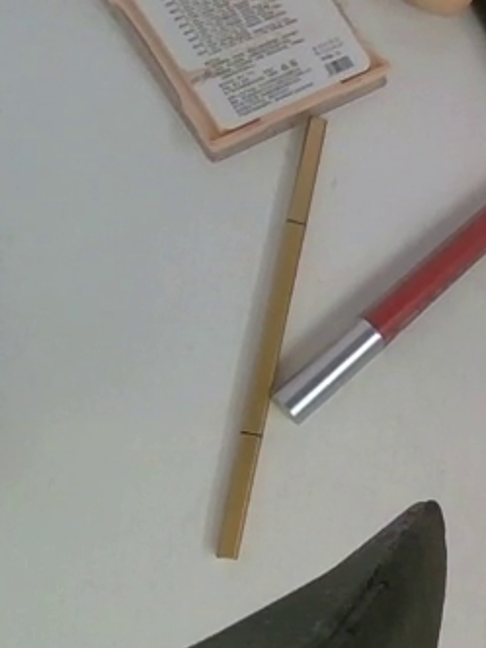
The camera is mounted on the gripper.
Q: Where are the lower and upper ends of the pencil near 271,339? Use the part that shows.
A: 225,559 and 319,117
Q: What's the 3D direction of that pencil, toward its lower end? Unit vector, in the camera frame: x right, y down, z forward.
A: [-0.21, 0.95, -0.24]
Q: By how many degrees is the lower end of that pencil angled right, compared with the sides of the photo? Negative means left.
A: -12
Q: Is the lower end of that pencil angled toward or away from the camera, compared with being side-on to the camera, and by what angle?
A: toward by 14°
